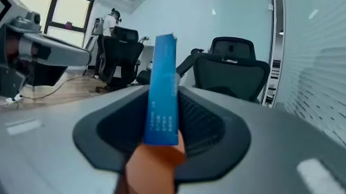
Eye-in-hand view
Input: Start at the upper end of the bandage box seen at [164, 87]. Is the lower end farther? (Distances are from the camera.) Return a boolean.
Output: false
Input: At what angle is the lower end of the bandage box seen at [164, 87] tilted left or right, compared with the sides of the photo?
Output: 3 degrees left
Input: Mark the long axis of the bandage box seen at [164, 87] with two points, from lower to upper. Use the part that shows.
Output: [161, 146] and [166, 33]
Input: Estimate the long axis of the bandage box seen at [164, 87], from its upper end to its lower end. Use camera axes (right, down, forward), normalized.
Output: [-0.02, 0.98, -0.19]
